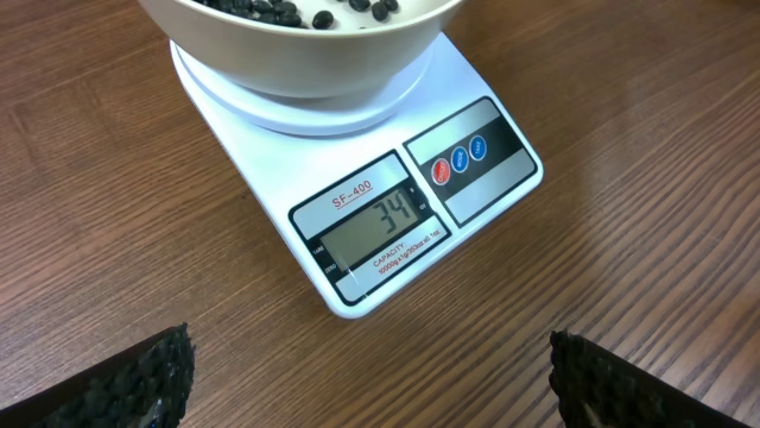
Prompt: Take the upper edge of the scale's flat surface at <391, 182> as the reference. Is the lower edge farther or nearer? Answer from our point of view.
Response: Nearer.

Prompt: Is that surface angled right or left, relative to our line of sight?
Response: Right.

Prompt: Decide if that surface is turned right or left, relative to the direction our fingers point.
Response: Right.

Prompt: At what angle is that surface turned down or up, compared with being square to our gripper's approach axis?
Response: 40 degrees up.

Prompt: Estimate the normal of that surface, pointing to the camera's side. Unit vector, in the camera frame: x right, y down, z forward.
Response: (0.25, -0.23, -0.94)

